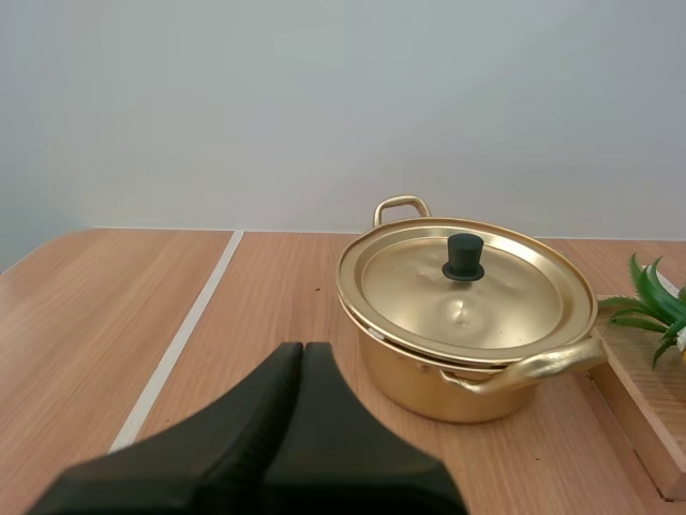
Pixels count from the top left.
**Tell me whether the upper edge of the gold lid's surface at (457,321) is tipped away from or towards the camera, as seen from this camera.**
away from the camera

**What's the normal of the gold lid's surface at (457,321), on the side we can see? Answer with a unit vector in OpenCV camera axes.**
(0.00, -0.85, -0.53)

